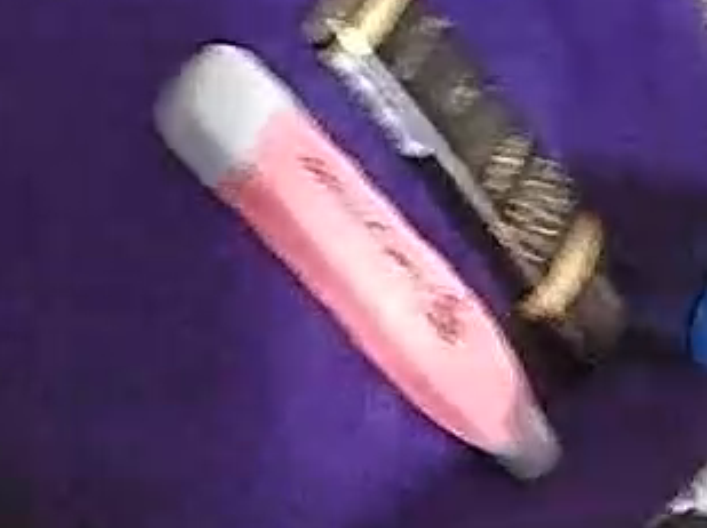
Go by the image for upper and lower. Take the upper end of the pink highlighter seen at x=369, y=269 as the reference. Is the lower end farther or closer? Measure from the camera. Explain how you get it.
Ends: lower x=541, y=476; upper x=183, y=70
Axis, upper to lower (right, down, forward): x=0.66, y=0.67, z=0.36
Result: farther

